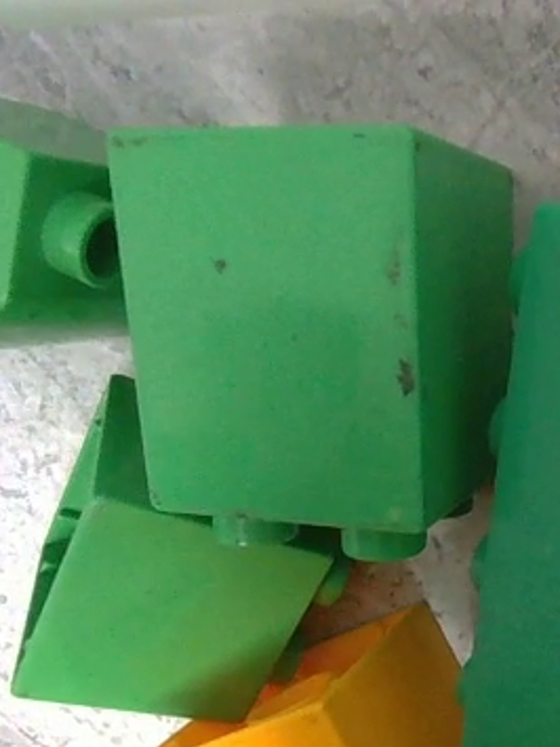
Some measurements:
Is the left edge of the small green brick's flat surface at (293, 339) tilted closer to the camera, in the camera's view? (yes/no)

no

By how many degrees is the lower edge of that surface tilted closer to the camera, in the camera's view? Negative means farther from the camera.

-6

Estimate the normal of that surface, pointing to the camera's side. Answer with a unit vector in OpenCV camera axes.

x=-0.51, y=0.12, z=-0.85

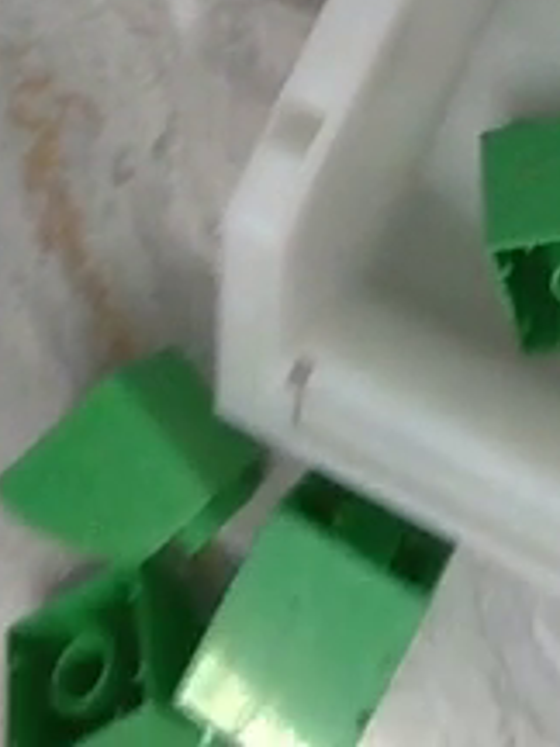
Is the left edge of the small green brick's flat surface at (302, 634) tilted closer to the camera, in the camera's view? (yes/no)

no

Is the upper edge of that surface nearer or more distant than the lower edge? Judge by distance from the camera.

nearer

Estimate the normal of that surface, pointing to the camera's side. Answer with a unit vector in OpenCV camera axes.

x=-0.28, y=0.18, z=-0.94

